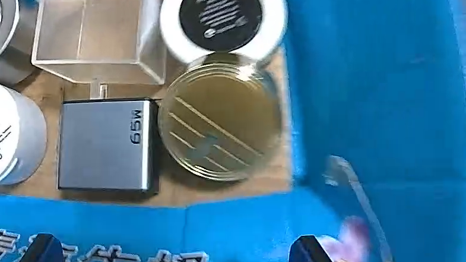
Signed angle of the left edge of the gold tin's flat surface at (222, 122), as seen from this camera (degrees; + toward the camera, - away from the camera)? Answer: -5
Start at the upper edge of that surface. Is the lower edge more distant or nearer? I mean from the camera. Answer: More distant
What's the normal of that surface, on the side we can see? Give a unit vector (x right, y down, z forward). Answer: (-0.05, 0.34, -0.94)
